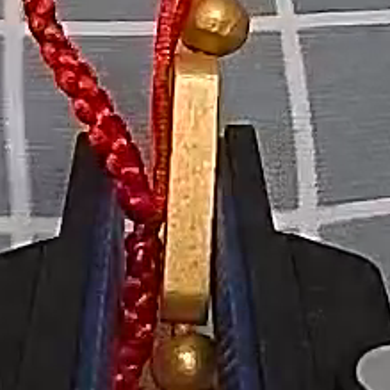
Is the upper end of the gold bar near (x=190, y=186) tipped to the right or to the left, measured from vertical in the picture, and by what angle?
3° to the right

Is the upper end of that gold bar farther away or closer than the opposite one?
farther away

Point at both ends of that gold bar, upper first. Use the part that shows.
(x=196, y=45) and (x=183, y=325)

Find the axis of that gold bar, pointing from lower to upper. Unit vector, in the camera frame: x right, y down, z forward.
x=0.04, y=-0.99, z=0.14

